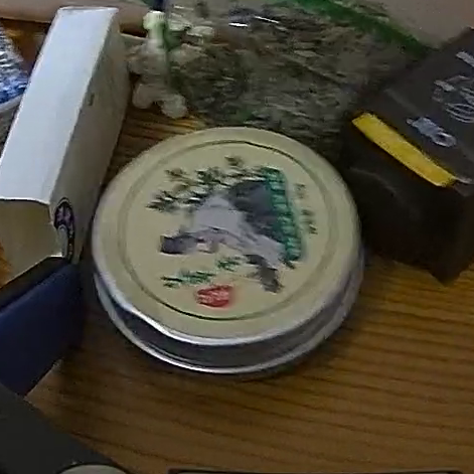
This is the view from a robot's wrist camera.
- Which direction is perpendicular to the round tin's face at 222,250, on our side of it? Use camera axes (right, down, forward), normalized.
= x=-0.07, y=-0.50, z=-0.87
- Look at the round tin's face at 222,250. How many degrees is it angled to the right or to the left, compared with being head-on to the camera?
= Left by 6 degrees
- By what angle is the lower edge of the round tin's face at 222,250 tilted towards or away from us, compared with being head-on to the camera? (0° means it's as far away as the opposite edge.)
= Towards by 29 degrees
